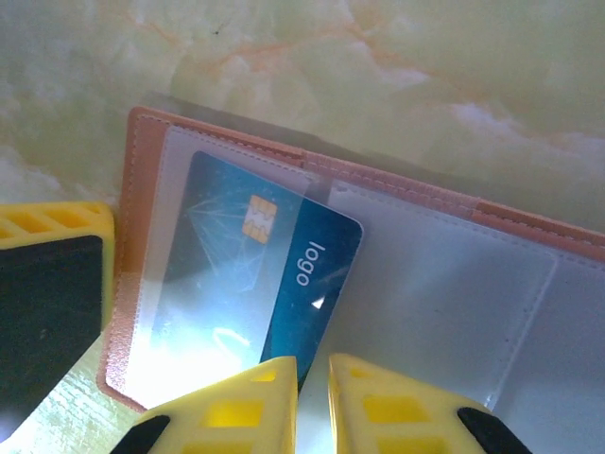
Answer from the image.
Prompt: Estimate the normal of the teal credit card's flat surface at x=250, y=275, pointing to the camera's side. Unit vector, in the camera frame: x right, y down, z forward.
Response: x=-0.38, y=0.10, z=-0.92

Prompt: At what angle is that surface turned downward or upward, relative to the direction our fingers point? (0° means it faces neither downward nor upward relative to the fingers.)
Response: 19 deg up.

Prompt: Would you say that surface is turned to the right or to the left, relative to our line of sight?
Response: Left.

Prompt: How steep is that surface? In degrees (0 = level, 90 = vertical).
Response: 2 deg.

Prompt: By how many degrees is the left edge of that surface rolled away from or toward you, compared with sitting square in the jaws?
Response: 22 deg away.

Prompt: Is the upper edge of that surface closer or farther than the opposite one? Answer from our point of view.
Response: Closer.

